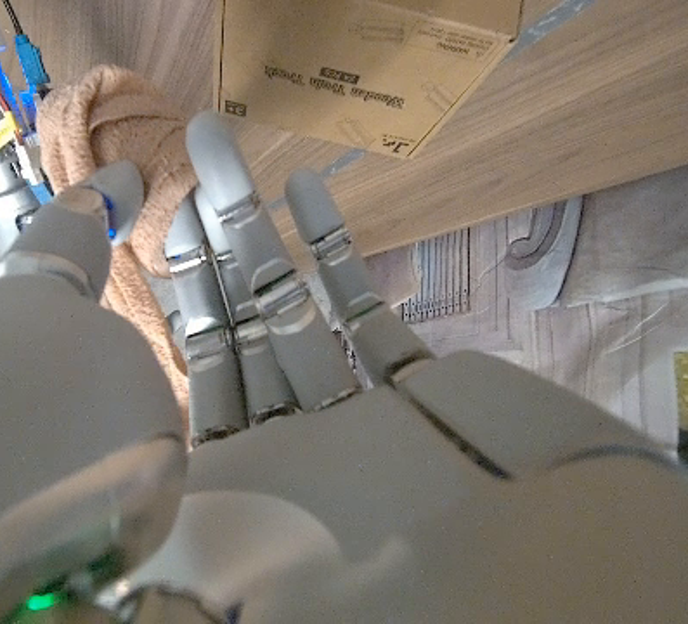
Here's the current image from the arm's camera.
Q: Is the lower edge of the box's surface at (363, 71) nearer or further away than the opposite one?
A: Further away.
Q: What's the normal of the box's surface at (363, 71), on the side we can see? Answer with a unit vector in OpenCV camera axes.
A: (-0.14, 0.96, -0.24)
